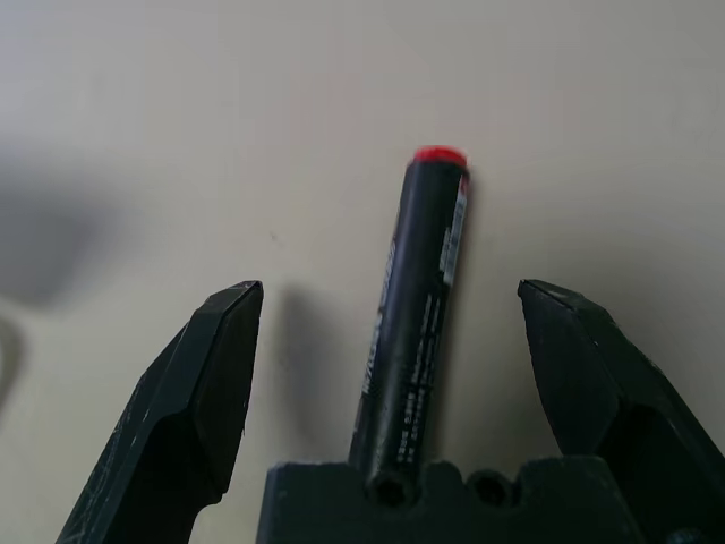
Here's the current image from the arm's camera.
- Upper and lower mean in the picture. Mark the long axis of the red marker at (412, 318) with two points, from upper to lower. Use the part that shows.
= (442, 146) and (379, 500)
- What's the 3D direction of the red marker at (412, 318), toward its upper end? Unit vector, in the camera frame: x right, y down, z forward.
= x=0.20, y=-0.96, z=0.20
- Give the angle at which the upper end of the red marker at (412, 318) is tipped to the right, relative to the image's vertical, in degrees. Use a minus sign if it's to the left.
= 10
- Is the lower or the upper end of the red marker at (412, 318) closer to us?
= lower
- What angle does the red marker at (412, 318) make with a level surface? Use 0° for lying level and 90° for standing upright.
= 1°
